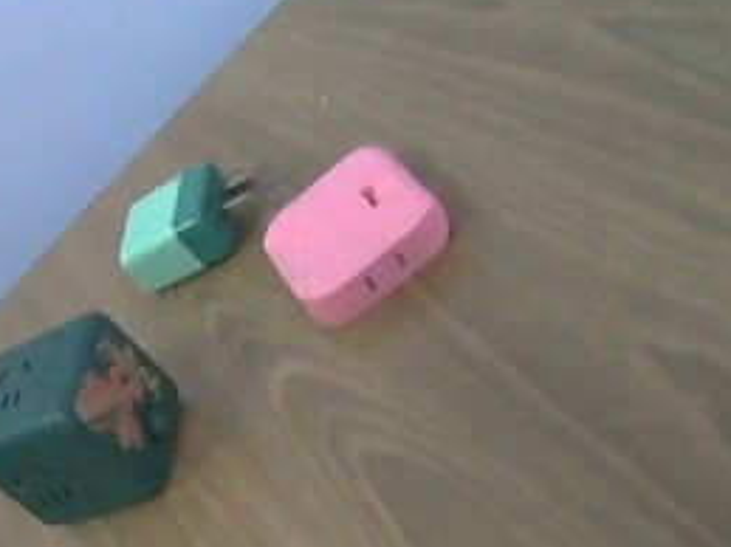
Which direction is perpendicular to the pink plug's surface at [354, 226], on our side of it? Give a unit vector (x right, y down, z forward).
[-0.48, -0.64, -0.60]

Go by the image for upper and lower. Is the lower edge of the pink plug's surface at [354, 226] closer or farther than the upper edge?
closer

